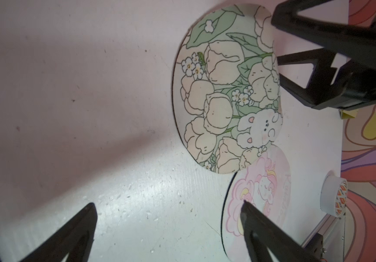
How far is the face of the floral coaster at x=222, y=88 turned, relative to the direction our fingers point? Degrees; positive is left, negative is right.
-26
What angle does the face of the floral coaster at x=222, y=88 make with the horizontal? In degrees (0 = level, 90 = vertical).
4°
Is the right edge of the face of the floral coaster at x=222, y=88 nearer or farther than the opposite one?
farther
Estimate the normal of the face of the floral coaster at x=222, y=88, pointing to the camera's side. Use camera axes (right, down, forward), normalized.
[0.54, 0.13, -0.83]
